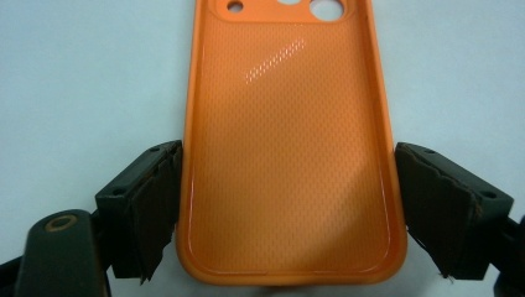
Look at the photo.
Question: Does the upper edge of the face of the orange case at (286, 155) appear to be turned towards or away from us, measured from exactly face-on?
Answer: Away

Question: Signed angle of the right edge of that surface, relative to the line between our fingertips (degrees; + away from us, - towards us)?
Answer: -2

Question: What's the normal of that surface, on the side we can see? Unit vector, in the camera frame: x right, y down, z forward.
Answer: (-0.03, -0.28, -0.96)

